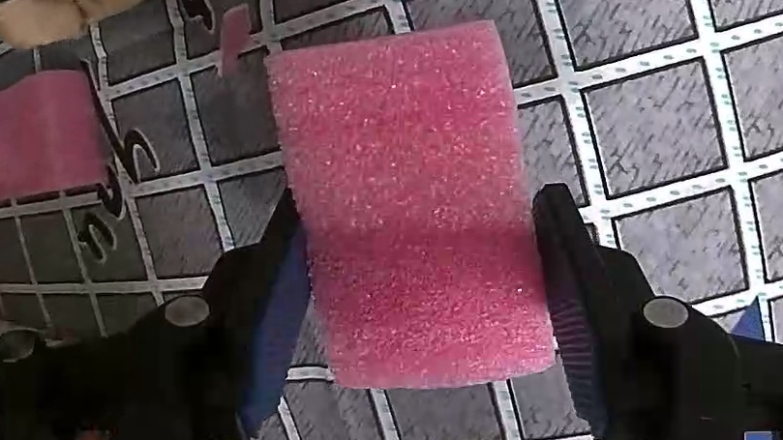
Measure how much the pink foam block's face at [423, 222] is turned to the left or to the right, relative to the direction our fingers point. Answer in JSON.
{"direction": "left", "degrees": 7}
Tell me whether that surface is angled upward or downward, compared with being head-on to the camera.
down
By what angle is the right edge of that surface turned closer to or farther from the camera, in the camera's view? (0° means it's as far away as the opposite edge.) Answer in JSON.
{"direction": "closer", "degrees": 7}
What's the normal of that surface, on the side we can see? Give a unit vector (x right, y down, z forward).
[-0.17, 0.28, -0.94]
